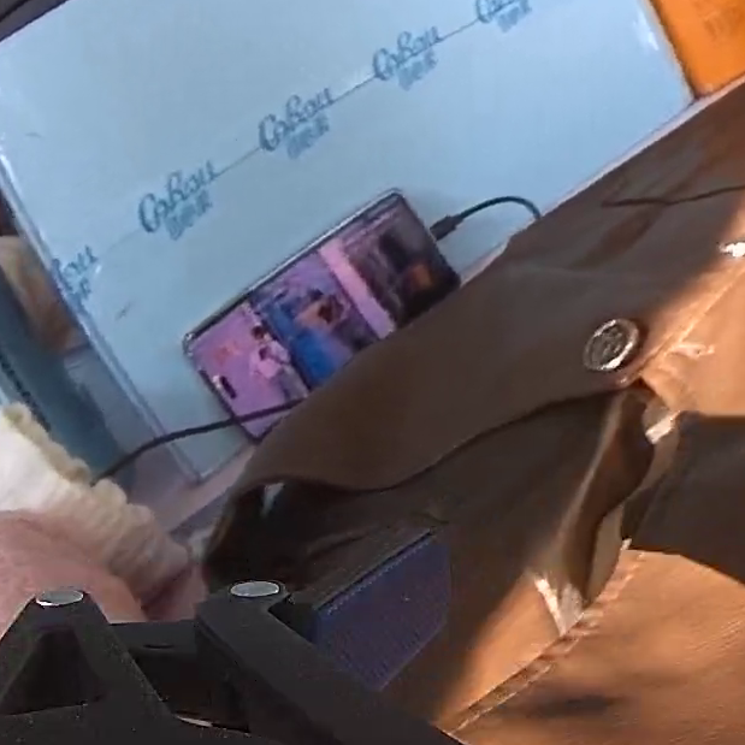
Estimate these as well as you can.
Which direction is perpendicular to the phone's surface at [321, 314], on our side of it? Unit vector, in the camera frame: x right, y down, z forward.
x=0.18, y=-0.05, z=-0.98
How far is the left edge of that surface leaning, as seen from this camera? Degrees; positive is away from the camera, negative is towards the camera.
-7
